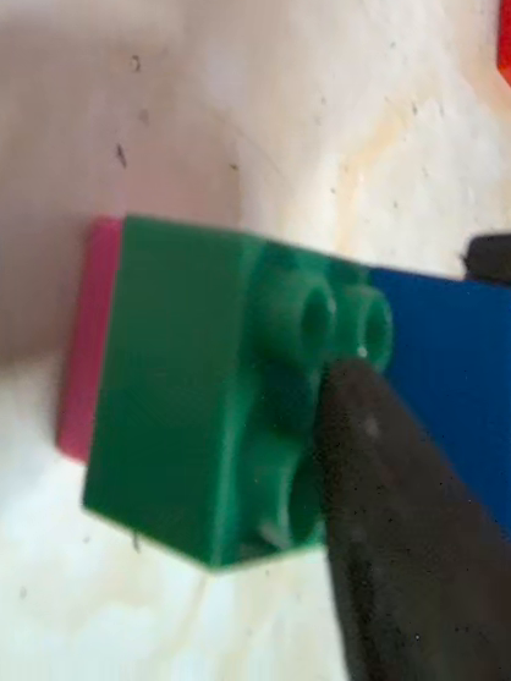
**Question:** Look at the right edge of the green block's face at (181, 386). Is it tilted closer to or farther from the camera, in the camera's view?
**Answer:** closer to the camera

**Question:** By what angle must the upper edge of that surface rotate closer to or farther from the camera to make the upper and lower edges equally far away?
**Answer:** turn it 5 deg closer to the camera

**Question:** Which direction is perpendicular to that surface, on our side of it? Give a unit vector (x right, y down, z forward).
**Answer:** x=-0.50, y=-0.10, z=-0.86

